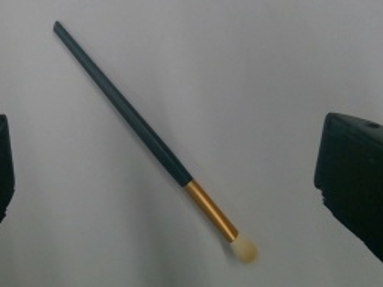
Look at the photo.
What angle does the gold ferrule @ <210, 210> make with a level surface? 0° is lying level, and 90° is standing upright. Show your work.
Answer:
Ends: upper <188, 183>; lower <234, 239>
Axis, lower to upper (right, down, forward): [-0.64, -0.77, -0.07]
Up: [0.15, 0.00, -0.99]
Result: 1 degree.
